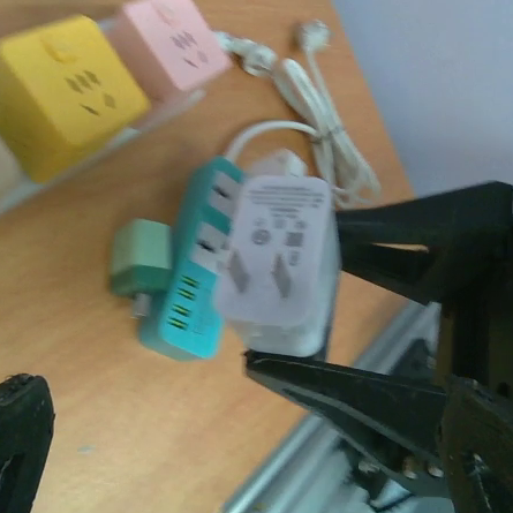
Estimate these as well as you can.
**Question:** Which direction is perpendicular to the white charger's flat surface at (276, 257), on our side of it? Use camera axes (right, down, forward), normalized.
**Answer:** [-0.18, -0.46, -0.87]

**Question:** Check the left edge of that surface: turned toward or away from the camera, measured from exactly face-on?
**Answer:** Away from the camera

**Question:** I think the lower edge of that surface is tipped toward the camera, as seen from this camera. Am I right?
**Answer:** Yes

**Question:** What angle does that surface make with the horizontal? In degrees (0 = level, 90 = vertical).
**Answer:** 54 degrees

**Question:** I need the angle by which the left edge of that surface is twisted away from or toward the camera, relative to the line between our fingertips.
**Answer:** Away from the camera by 12 degrees

